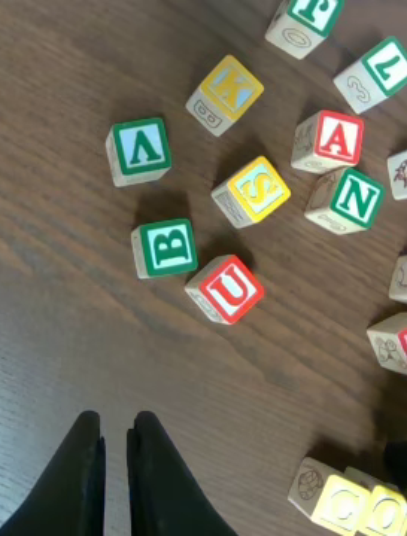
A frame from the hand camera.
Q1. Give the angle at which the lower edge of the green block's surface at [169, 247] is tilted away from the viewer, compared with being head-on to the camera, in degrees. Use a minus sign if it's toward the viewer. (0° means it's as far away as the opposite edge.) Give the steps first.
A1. Normal (right, down, forward): (0.27, -0.04, -0.96)
Result: -5

